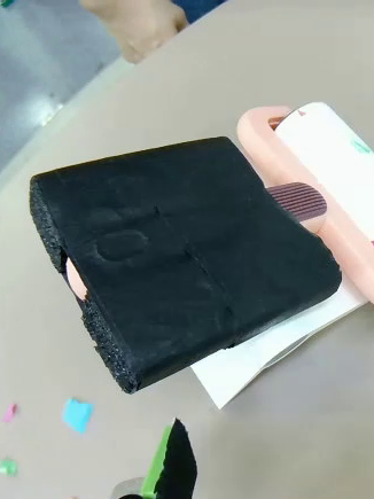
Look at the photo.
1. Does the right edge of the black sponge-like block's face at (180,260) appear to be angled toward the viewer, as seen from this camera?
no
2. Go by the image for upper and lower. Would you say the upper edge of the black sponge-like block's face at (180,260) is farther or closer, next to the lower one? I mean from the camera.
farther
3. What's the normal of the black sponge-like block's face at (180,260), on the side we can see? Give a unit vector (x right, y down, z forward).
x=0.21, y=-0.59, z=-0.78
